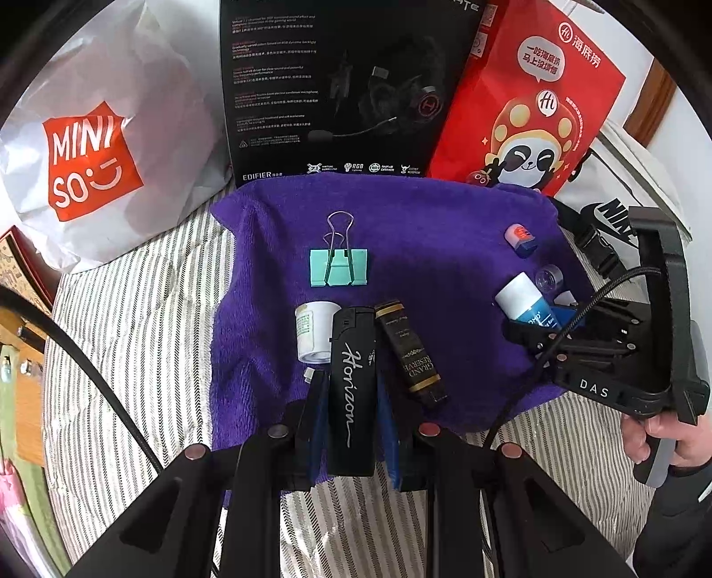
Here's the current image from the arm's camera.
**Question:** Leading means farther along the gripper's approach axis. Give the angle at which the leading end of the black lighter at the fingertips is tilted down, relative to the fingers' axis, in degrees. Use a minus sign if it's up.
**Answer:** -53

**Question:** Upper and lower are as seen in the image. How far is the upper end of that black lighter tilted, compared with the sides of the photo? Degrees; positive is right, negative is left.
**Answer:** 0

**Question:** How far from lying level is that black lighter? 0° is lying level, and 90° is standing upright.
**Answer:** 4 degrees

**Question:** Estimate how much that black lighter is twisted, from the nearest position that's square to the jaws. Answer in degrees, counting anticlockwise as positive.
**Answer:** -1

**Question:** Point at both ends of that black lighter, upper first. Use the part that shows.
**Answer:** (352,307) and (350,476)

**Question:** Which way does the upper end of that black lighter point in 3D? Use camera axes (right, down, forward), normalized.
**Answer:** (0.00, -0.90, 0.44)

